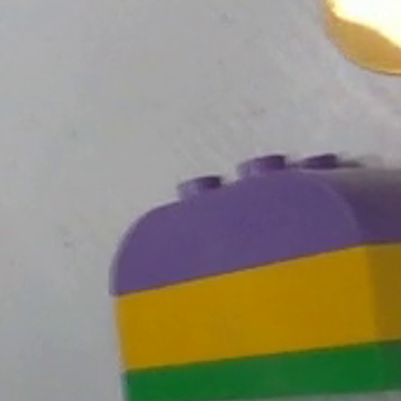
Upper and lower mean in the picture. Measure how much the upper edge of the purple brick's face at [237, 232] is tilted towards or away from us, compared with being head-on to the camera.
2 deg away

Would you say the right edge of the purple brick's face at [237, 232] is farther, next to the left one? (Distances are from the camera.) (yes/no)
no

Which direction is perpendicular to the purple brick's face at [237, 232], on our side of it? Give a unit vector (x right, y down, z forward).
(-0.65, -0.04, -0.76)

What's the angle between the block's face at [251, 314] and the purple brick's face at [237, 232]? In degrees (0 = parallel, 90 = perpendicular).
3 deg

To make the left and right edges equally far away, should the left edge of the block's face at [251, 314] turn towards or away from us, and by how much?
turn it 38 deg towards us

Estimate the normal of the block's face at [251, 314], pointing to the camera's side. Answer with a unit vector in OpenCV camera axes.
(-0.65, 0.01, -0.76)

